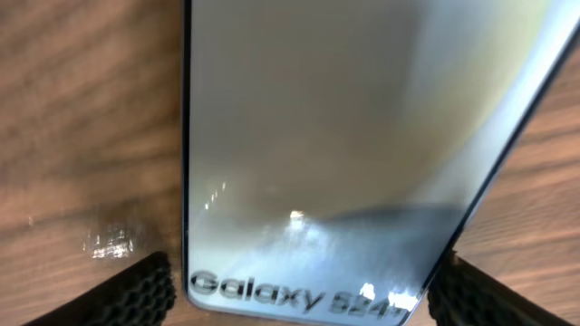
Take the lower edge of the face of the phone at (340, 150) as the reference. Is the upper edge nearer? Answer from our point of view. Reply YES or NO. YES
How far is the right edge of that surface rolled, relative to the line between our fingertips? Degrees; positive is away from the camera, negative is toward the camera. -1
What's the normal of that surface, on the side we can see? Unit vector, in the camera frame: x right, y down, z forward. (-0.03, 0.42, -0.91)
